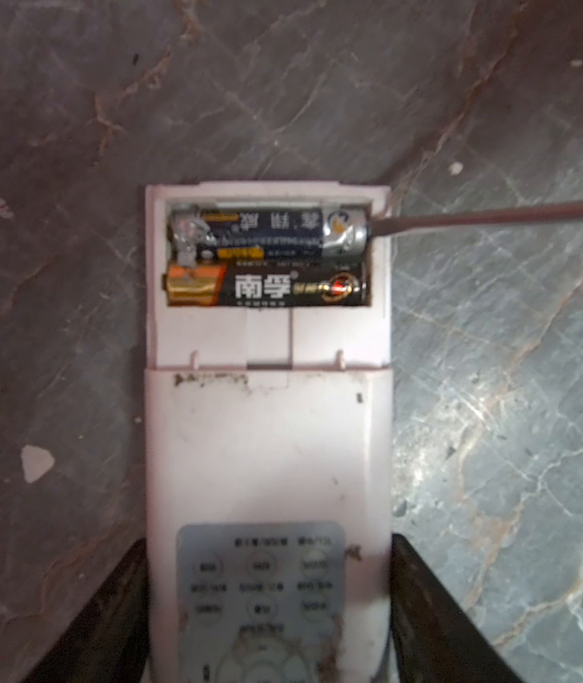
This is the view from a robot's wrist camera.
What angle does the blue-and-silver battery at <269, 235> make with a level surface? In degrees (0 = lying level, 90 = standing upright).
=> 1°
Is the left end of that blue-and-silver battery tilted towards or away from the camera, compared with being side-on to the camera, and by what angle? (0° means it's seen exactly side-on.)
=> towards the camera by 1°
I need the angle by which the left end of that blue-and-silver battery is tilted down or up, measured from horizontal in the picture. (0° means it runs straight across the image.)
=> 0°
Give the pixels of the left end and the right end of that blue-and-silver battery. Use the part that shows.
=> <170, 235> and <368, 235>
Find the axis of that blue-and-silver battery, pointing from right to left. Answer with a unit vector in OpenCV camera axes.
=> [-1.00, 0.01, -0.08]
